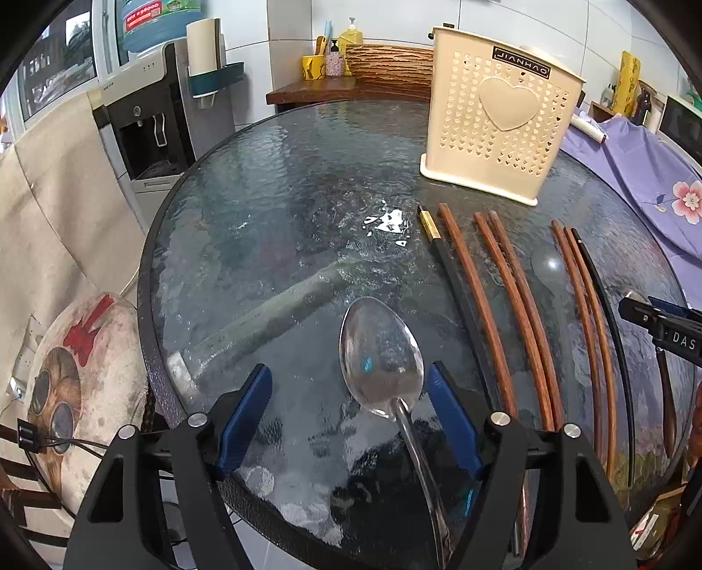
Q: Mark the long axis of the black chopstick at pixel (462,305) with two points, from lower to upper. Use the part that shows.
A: (494,408) and (420,205)
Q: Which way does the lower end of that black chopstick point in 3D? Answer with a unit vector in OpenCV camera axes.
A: [0.10, 0.79, -0.61]
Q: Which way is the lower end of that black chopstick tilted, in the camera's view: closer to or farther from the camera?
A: closer
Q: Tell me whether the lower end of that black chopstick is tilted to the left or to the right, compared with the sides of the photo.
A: right
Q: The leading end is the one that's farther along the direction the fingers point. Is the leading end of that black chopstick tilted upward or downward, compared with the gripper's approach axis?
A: up
